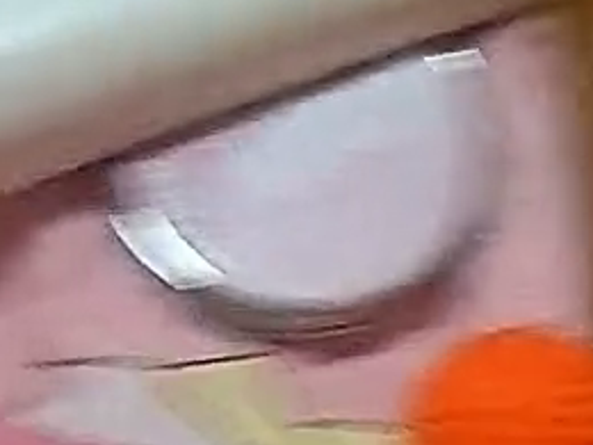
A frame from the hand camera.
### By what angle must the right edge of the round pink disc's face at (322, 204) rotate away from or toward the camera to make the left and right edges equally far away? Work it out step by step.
Normal (right, down, forward): (0.16, -0.32, -0.94)
Result: Turn it toward the camera by 11 deg

